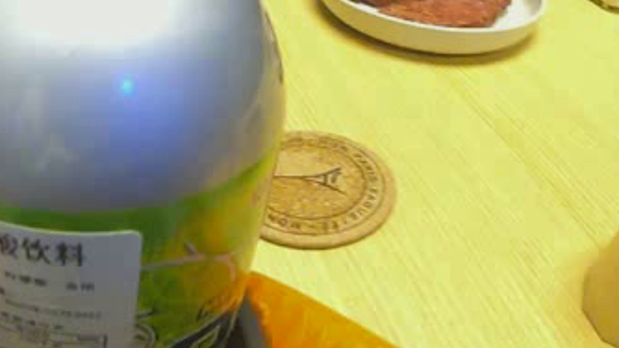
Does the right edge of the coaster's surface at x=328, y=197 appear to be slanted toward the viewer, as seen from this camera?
no
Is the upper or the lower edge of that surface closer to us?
the lower edge
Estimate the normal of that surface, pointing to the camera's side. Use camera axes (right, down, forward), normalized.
(0.14, -0.71, -0.70)
